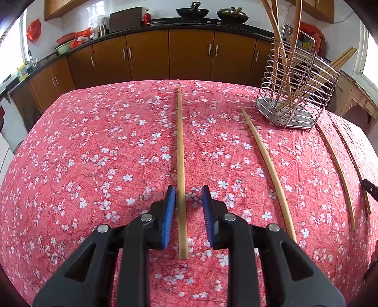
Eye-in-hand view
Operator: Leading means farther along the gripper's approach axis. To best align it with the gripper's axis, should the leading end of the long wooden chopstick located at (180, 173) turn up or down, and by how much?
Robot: Turn it down by 36°
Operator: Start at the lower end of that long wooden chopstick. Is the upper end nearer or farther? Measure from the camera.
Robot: Farther
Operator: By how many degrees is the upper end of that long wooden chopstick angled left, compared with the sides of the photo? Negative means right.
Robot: 1
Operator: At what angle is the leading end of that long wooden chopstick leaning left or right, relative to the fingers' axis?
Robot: Left by 3°
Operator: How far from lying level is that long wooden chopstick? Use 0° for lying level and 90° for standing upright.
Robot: 0°
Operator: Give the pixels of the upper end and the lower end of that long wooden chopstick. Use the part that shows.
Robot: (179, 86) and (183, 259)
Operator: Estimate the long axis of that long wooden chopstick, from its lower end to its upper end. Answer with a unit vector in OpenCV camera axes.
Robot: x=-0.05, y=-0.78, z=0.63
